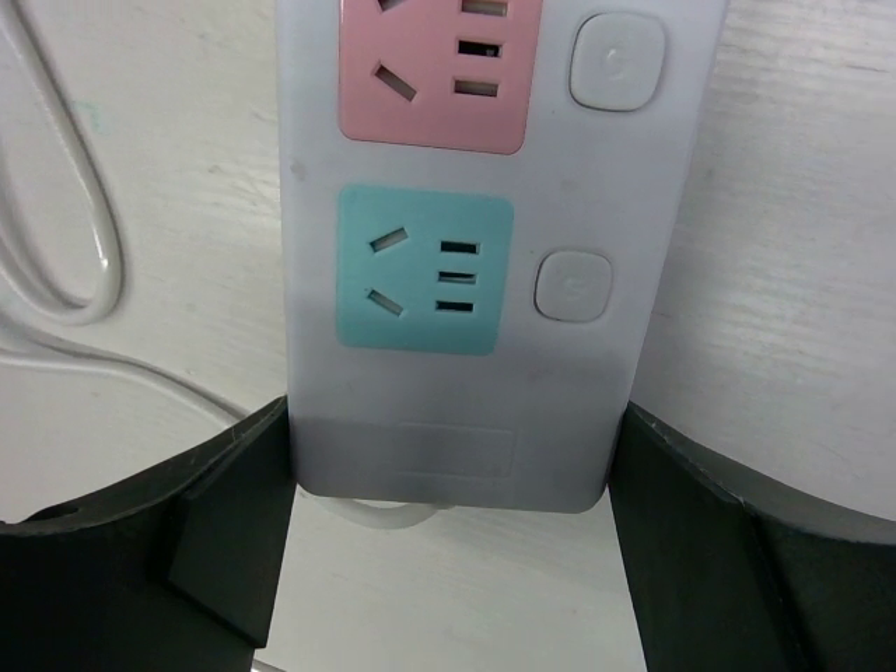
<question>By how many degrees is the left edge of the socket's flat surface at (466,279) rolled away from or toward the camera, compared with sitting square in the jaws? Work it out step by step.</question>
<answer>Normal (right, down, forward): (-0.05, 0.37, -0.93)
Line between the fingertips: (1.00, 0.00, -0.02)
Result: 2 deg away from the camera</answer>
